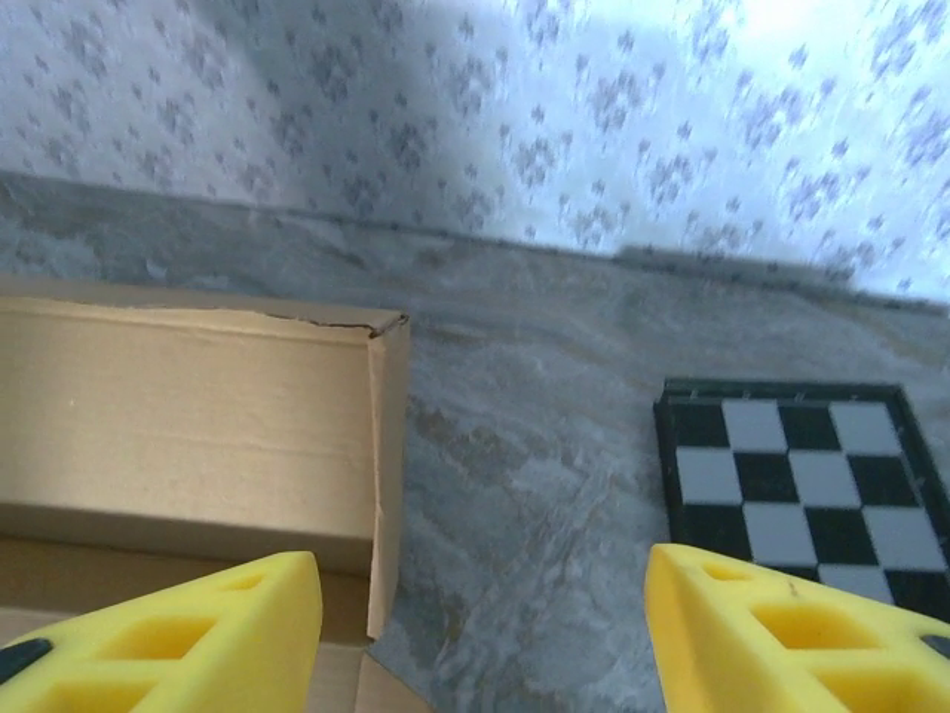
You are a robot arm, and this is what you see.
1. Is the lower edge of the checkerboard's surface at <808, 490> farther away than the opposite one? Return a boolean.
false
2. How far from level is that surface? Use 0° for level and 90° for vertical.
1 degree
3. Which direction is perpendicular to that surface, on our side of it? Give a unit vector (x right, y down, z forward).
[-0.04, -0.55, -0.83]
